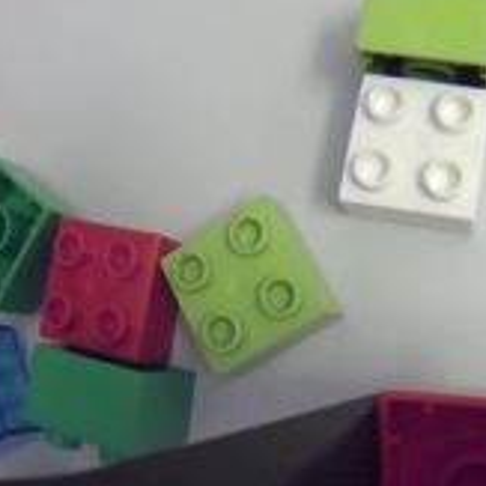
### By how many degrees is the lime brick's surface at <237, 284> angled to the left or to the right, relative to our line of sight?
to the left by 20 degrees

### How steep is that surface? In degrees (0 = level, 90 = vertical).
1 degree

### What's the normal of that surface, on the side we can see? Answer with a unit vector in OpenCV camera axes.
(-0.33, -0.15, -0.93)

